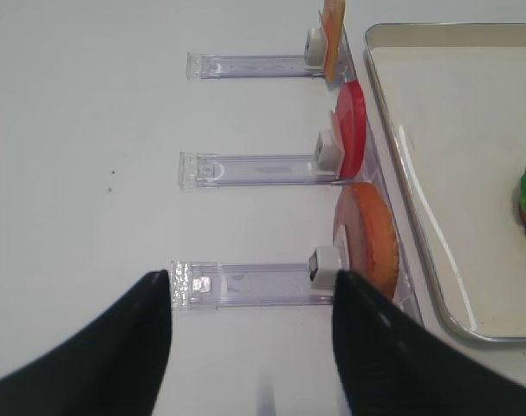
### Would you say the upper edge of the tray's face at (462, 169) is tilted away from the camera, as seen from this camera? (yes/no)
Yes

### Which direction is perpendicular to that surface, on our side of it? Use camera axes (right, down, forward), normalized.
[-0.03, -0.55, -0.83]

